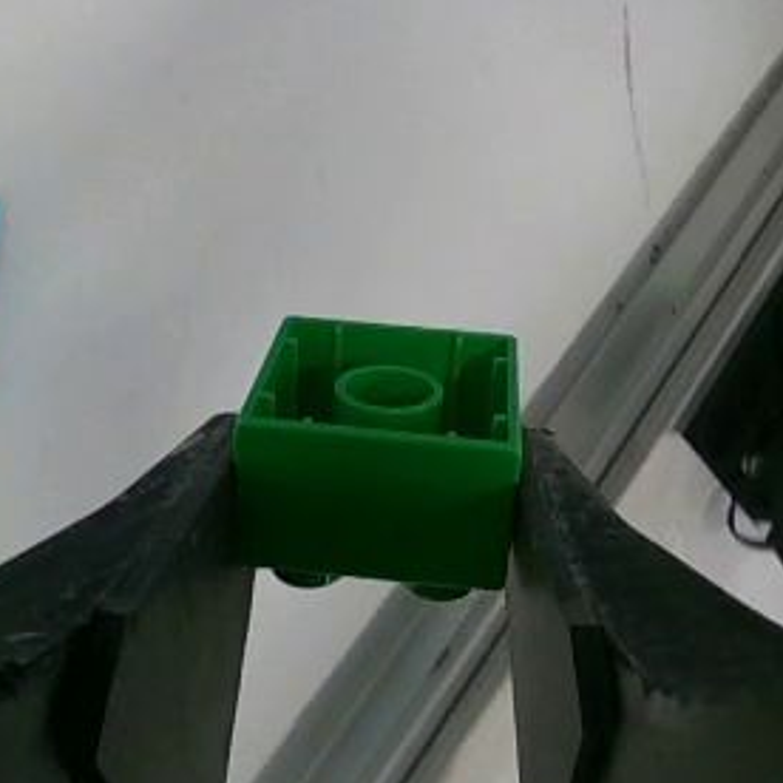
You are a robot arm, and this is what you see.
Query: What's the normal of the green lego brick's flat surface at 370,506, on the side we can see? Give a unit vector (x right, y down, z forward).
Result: (-0.06, 0.47, -0.88)
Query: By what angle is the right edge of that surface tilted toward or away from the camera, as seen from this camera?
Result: 5° toward the camera
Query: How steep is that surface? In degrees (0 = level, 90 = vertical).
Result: 43°
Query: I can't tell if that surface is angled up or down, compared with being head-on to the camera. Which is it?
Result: down
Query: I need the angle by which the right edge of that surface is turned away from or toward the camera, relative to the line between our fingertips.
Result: 1° toward the camera
